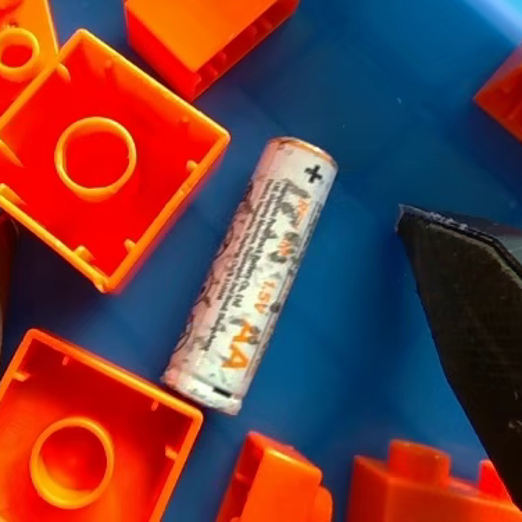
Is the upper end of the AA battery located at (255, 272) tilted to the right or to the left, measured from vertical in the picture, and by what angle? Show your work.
Ends: upper (310, 144); lower (197, 403)
Result: 24° to the right
